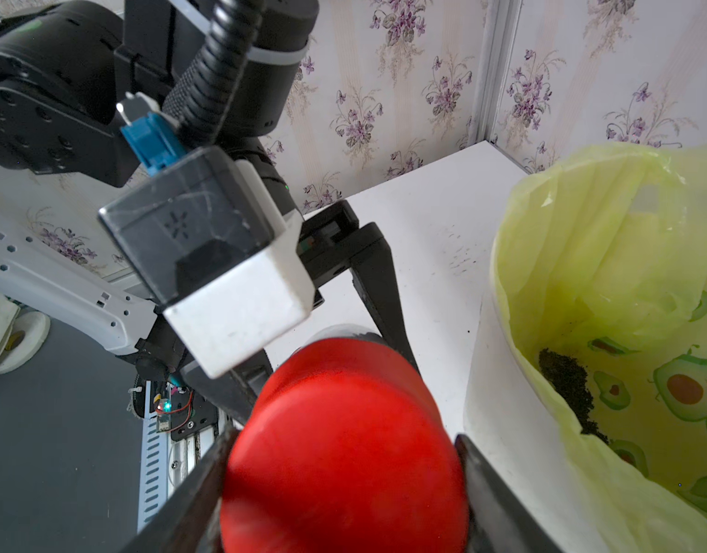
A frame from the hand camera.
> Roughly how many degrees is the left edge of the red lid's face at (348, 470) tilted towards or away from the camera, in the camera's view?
1 degree towards
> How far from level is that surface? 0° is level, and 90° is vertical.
38 degrees
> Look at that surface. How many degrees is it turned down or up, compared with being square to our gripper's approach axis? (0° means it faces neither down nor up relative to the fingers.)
27 degrees up
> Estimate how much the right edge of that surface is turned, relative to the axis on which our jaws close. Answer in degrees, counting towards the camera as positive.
-1
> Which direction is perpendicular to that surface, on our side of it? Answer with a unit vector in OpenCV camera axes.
[0.03, -0.01, -1.00]
